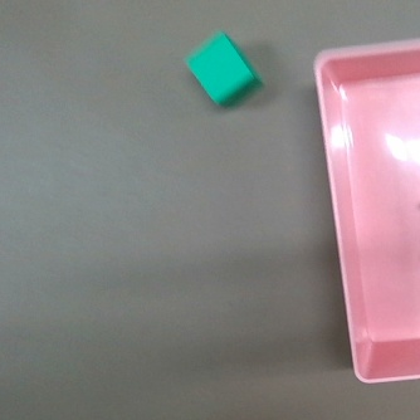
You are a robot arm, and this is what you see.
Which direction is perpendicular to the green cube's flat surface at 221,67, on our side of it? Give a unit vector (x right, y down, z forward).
(-0.33, 0.14, -0.93)
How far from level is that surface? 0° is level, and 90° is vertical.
3 degrees
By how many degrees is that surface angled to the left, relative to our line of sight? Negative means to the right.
17
